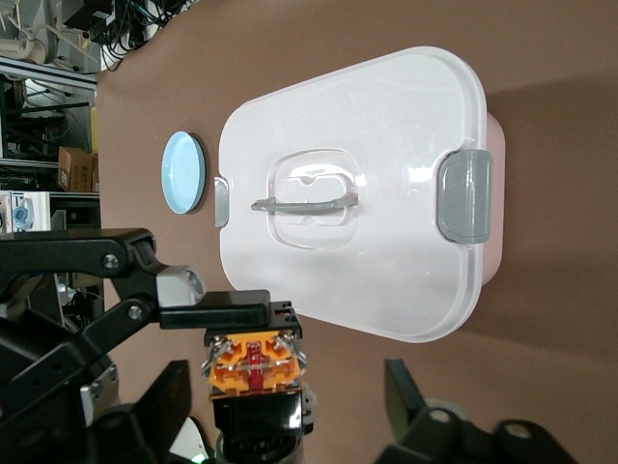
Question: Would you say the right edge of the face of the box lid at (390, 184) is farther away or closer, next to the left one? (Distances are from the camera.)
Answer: closer

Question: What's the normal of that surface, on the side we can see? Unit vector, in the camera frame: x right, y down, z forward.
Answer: x=-0.70, y=0.04, z=-0.71

